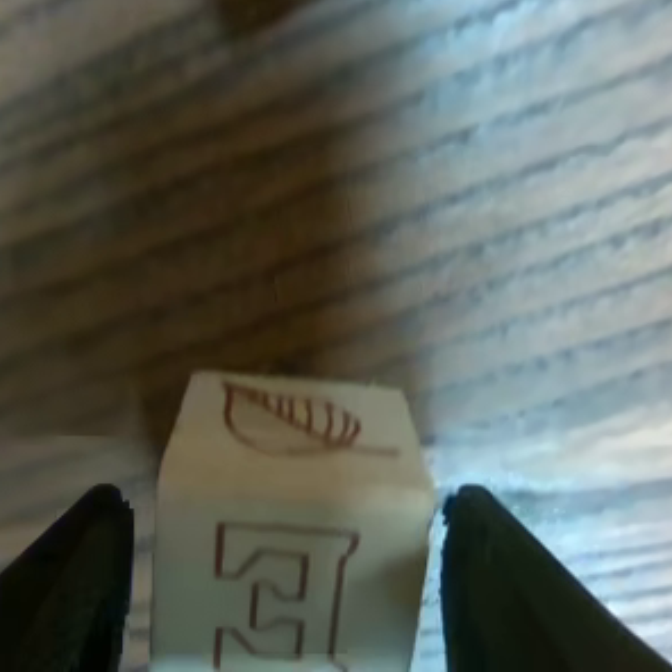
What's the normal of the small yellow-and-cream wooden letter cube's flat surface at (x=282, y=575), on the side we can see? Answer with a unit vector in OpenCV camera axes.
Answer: (0.09, 0.30, -0.95)
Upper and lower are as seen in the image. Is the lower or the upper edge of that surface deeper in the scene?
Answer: the lower edge
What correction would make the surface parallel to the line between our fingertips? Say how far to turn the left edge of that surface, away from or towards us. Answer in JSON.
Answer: {"turn": "away", "degrees": 1}
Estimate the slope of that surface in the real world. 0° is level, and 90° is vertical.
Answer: 4°
